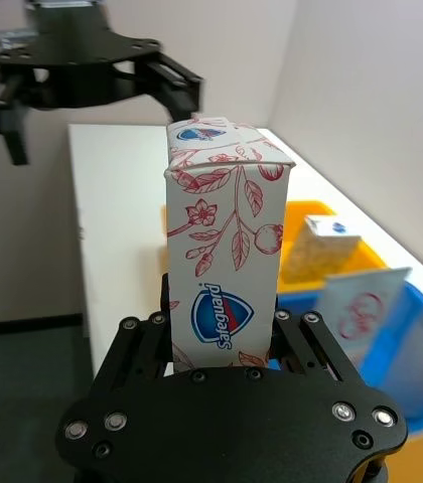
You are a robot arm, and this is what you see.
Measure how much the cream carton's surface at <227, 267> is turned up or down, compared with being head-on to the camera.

Down by 31°.

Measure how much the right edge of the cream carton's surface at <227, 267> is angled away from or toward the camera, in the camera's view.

Away by 9°.

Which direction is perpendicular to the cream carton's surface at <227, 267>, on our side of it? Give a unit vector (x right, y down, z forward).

[0.10, 0.45, -0.89]

